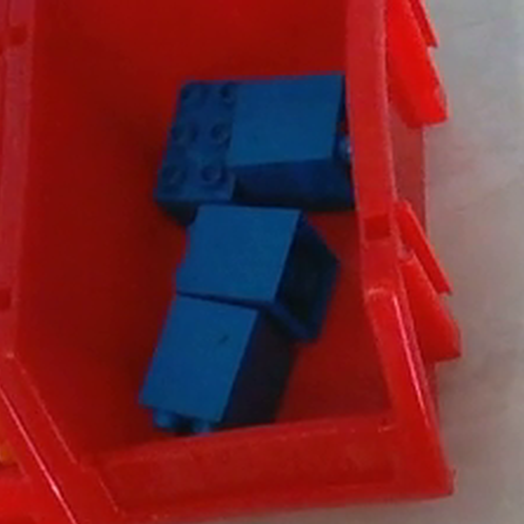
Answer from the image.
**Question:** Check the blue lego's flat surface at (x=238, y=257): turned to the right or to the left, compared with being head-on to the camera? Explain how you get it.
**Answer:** Normal (right, down, forward): (-0.43, -0.49, -0.76)
Result: Left

